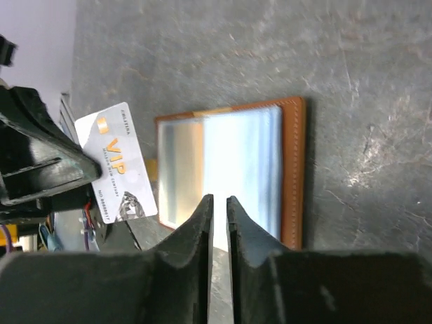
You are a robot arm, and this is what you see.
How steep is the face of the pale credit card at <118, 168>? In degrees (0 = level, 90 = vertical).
32°
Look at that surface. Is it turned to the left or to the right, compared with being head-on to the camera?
left
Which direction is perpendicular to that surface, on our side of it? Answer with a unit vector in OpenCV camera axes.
[-0.33, 0.11, -0.94]
